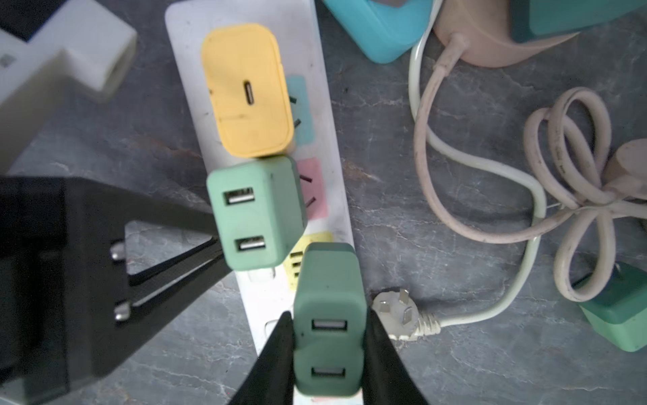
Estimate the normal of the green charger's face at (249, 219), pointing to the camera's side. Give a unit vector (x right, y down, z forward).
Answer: (0.04, 0.19, -0.98)
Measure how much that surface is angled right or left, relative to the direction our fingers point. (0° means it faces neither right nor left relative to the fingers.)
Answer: 3° right
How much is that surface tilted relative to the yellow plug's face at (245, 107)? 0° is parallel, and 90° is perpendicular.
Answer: 5°
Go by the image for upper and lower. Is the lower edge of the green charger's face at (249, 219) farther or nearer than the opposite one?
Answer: farther
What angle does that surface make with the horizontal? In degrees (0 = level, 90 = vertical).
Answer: 2°
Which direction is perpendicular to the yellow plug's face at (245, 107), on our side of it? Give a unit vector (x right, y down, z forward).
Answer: (0.10, 0.12, -0.99)
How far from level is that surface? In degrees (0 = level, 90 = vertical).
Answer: 7°
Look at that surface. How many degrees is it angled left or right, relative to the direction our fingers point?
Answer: 6° right
